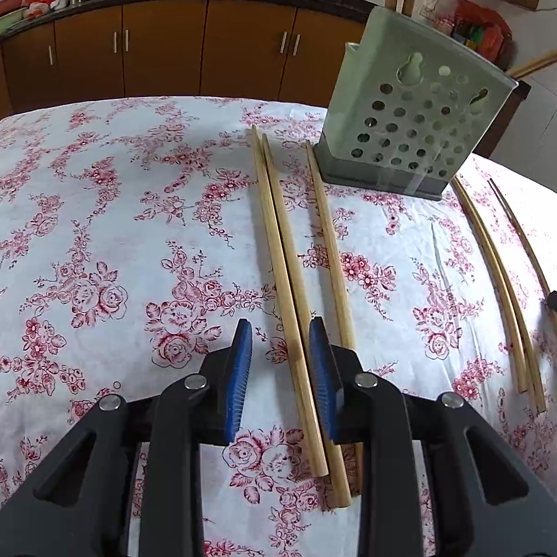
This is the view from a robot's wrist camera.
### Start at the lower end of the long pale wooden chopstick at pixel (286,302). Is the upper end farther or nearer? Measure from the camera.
farther

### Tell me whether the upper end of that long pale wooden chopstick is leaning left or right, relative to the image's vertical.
left

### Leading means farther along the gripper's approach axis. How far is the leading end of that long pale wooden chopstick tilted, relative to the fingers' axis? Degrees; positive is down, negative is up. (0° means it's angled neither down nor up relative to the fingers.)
-39

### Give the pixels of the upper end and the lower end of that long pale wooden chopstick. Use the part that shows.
(253,126) and (319,475)

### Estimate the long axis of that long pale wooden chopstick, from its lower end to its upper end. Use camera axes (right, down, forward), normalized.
[-0.15, -0.85, 0.51]

